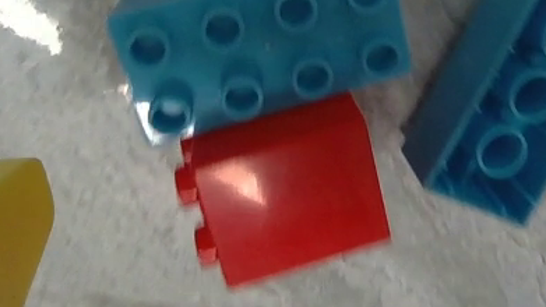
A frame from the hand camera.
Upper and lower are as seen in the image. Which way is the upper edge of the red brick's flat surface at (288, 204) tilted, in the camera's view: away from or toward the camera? Toward
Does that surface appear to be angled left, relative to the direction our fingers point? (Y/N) N
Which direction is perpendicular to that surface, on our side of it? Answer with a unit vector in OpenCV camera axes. [0.08, 0.49, -0.87]
